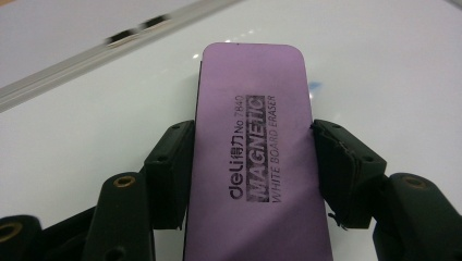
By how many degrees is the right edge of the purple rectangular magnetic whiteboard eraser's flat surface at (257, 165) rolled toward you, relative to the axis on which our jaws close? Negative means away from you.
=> -2
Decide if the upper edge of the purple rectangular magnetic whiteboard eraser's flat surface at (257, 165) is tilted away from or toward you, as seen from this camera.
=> away
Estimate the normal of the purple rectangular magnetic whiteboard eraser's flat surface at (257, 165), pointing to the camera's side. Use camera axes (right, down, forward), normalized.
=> x=0.04, y=-0.42, z=-0.91
